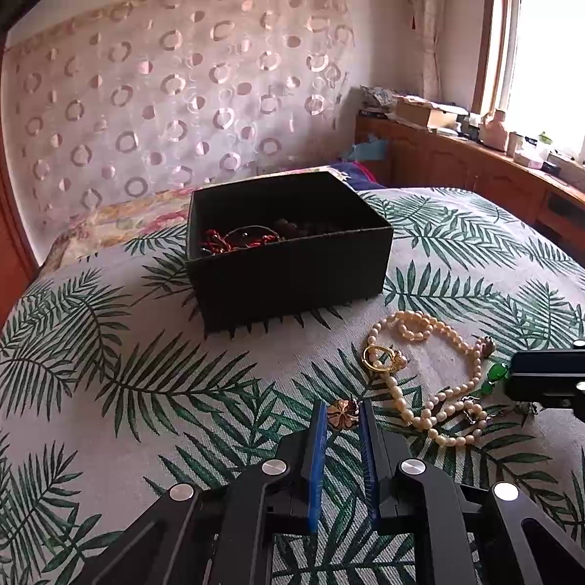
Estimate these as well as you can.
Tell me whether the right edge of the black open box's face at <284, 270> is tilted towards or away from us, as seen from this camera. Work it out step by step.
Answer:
Normal (right, down, forward): x=0.28, y=0.61, z=-0.74
Result: away from us
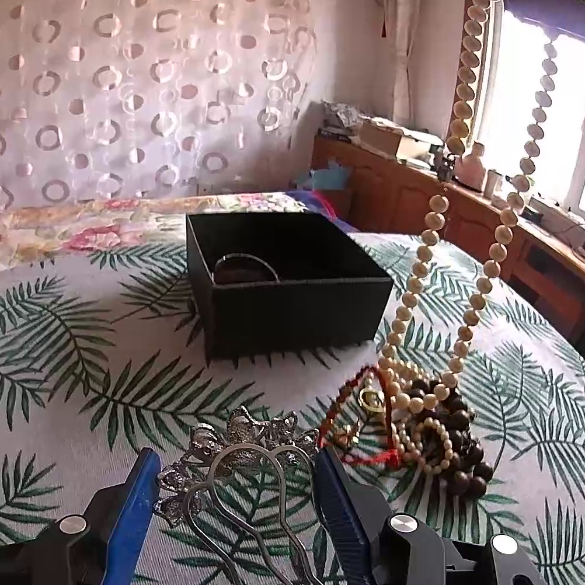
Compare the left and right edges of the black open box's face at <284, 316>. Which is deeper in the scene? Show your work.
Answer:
Normal (right, down, forward): x=0.36, y=0.54, z=-0.76
Result: the right edge
